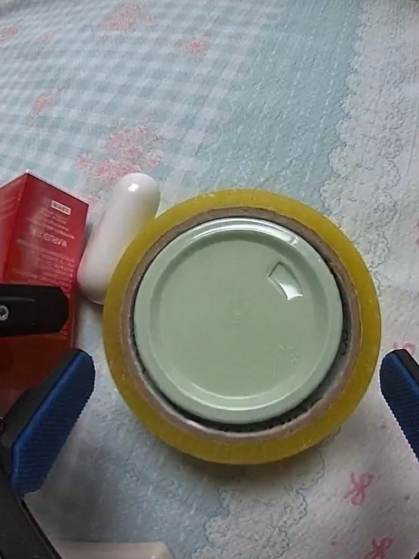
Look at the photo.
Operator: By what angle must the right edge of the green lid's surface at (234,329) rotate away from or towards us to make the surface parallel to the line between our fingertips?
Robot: turn it away from us by 5°
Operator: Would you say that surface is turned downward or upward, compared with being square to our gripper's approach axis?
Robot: upward
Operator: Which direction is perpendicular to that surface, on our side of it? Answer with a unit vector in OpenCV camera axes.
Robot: (-0.16, -0.25, -0.96)
